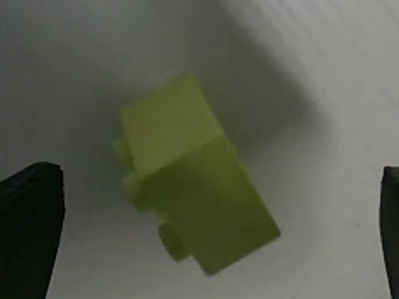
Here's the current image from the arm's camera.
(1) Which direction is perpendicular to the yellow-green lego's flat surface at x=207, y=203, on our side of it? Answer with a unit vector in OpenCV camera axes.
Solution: [0.20, 0.45, -0.87]
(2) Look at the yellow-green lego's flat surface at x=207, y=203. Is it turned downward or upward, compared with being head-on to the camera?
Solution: down
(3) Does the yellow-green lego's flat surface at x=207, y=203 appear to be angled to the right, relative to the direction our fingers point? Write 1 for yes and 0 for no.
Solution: 1
